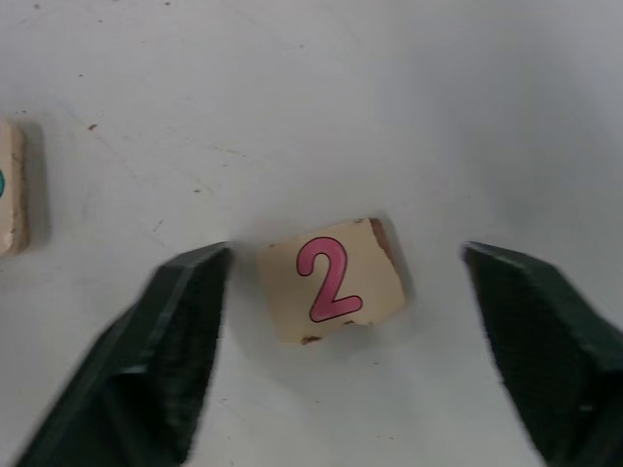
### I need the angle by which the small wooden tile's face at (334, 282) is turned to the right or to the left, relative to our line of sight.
Right by 8°

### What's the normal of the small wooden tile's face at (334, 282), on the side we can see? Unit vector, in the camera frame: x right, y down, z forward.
[0.07, -0.04, -1.00]

